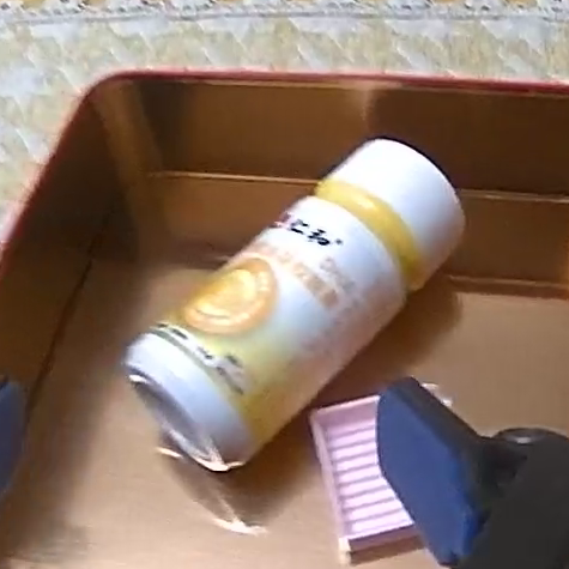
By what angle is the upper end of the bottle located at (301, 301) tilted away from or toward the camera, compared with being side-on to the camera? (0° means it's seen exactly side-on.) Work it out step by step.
Ends: upper (434, 164); lower (165, 434)
Axis, lower to upper (right, down, forward): [0.66, -0.65, 0.39]
Result: 24 deg away
